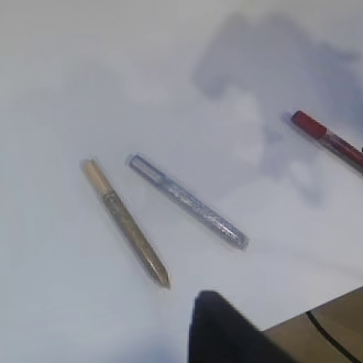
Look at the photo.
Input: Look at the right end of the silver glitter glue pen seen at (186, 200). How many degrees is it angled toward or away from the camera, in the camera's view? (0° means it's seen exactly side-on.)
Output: 10 deg away.
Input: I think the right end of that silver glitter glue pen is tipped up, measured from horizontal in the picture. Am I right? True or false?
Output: False.
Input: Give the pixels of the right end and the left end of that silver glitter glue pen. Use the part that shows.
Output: (246, 245) and (130, 158)
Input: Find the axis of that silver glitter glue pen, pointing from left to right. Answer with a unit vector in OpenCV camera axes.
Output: (0.79, 0.60, 0.15)
